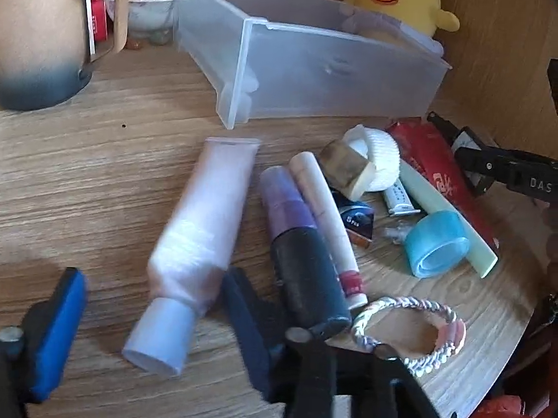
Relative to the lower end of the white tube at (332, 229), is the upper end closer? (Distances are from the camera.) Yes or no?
No

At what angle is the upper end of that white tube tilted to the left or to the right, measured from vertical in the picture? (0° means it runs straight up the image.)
23 degrees to the left

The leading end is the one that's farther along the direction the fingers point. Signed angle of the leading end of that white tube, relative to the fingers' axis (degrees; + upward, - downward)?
38

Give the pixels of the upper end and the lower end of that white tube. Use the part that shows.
(297, 154) and (361, 306)

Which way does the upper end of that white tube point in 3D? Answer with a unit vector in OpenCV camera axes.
x=-0.33, y=-0.82, z=0.46

